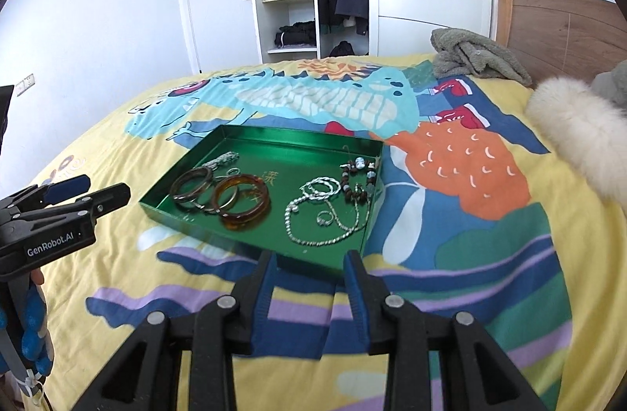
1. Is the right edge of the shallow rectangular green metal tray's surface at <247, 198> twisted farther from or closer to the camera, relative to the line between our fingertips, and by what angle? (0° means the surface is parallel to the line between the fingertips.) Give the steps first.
Normal (right, down, forward): x=-0.05, y=-0.69, z=-0.73
Line between the fingertips: x=1.00, y=0.00, z=0.02
Result: closer by 3°
